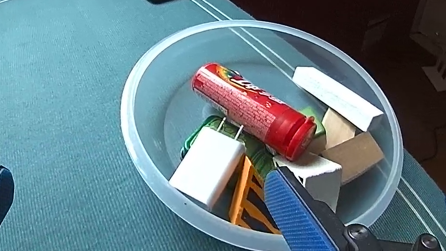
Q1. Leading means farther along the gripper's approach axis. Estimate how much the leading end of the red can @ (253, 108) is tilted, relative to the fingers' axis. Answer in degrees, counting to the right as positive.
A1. -36

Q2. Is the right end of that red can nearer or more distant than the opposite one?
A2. Nearer.

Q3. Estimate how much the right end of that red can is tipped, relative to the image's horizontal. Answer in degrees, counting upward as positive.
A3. -36

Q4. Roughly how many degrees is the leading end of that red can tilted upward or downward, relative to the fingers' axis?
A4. Up by 21°.

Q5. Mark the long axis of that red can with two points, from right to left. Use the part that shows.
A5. (306, 148) and (198, 69)

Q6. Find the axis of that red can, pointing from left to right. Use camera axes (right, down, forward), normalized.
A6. (0.71, 0.58, -0.40)

